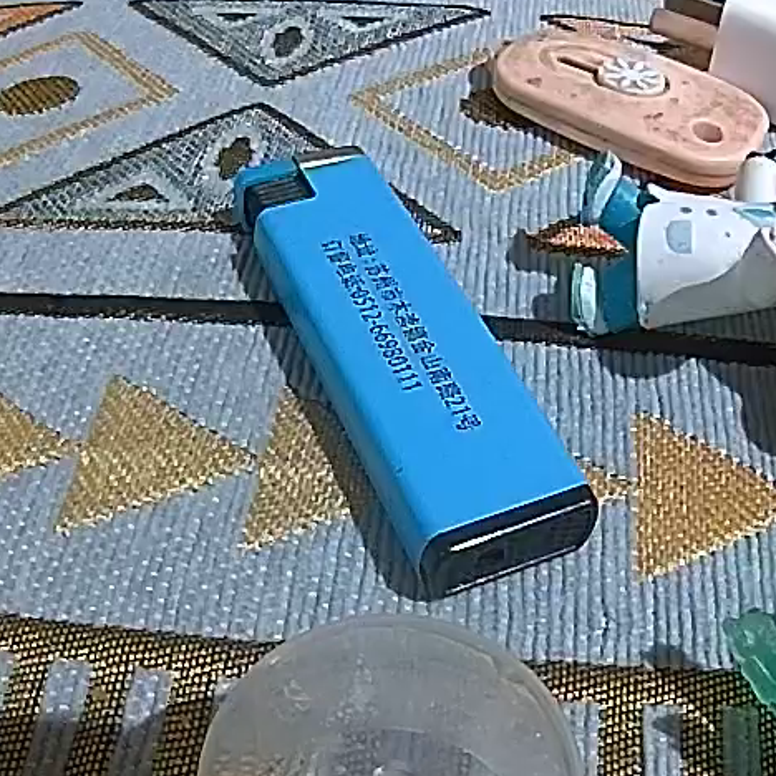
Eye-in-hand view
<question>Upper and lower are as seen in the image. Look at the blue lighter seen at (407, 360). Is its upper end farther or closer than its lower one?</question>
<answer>Farther</answer>
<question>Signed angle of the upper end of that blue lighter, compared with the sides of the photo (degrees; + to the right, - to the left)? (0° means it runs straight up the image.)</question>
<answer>-29</answer>
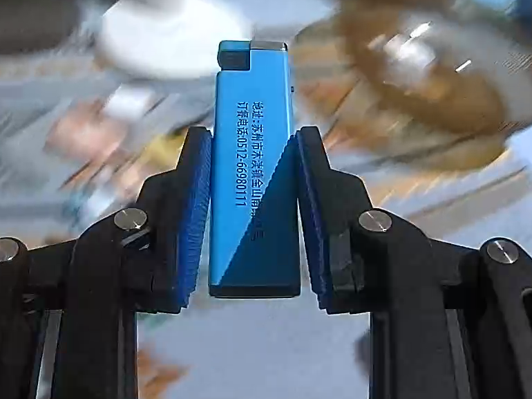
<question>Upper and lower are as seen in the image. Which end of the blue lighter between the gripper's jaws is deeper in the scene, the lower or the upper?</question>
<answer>The upper end</answer>
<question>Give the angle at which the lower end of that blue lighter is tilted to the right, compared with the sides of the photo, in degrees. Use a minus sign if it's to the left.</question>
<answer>1</answer>
